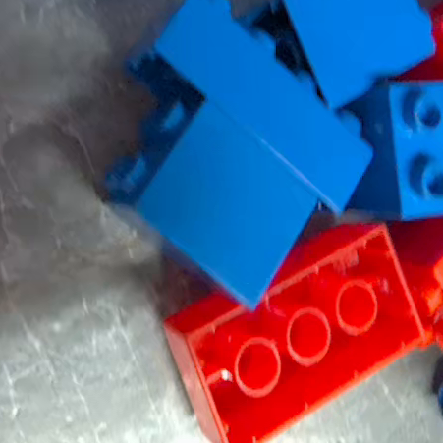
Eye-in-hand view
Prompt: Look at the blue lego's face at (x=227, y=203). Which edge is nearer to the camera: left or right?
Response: Left

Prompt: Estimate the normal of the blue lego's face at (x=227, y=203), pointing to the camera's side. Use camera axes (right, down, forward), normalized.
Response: (0.39, 0.06, -0.92)

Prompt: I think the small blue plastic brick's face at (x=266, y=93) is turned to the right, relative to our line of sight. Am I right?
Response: Yep

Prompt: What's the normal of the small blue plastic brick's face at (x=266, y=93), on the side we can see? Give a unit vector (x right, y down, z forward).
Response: (0.39, 0.06, -0.92)

